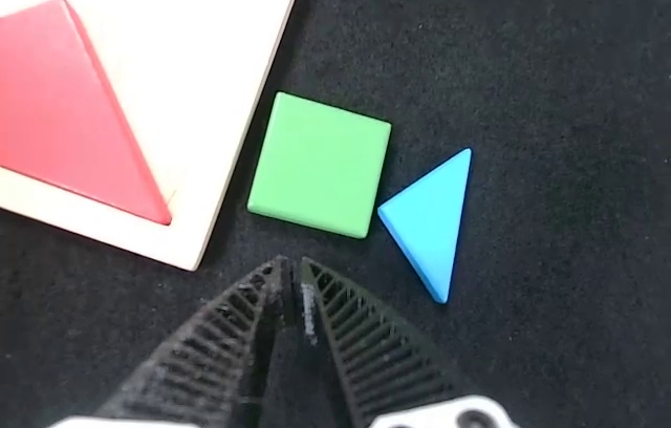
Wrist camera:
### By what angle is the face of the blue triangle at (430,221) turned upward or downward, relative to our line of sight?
4 deg up.

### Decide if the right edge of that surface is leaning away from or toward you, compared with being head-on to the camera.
Away.

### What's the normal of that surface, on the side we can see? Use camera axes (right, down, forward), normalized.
x=0.13, y=-0.08, z=-0.99

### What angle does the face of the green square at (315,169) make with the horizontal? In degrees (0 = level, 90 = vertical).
1 deg.

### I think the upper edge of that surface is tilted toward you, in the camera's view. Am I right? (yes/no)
No.

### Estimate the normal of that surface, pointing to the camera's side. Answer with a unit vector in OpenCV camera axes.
x=0.14, y=-0.08, z=-0.99

